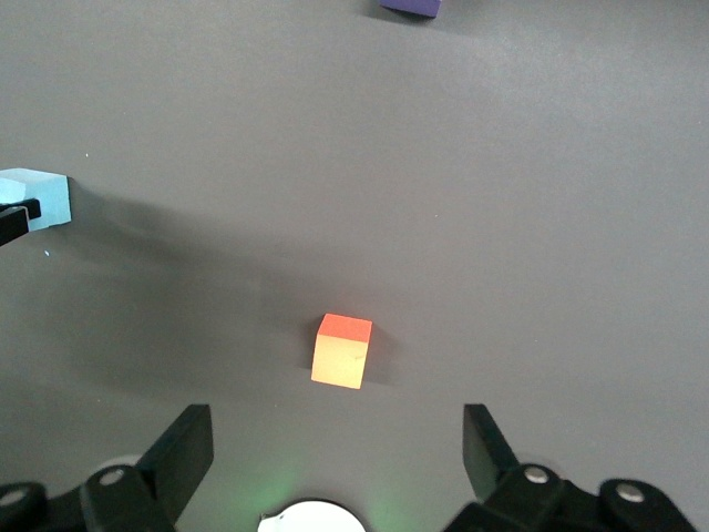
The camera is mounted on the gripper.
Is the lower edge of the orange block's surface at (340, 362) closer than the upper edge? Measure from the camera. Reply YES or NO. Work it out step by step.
Normal (right, down, forward): x=-0.09, y=0.26, z=-0.96
Result: NO
